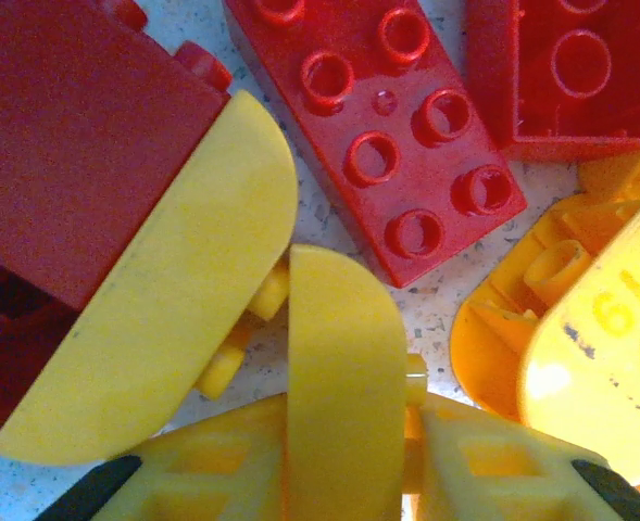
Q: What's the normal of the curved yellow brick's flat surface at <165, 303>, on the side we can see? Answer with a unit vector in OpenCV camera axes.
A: [0.09, 0.05, -0.99]
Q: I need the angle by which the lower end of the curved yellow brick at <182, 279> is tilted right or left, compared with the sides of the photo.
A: Left by 32 deg.
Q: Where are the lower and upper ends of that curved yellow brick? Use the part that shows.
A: <60, 476> and <283, 119>
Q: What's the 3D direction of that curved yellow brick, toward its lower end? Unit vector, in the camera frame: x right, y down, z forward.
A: [-0.52, 0.85, -0.01]
